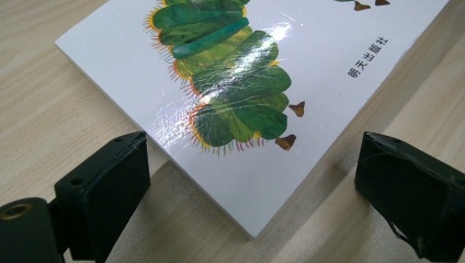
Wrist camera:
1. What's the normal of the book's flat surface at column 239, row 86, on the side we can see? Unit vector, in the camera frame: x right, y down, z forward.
x=-0.03, y=-0.36, z=-0.93
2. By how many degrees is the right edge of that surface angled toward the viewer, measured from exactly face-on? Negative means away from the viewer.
0
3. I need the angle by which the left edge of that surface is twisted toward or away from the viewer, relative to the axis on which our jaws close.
2° away from the viewer
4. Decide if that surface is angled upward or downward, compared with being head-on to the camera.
Upward
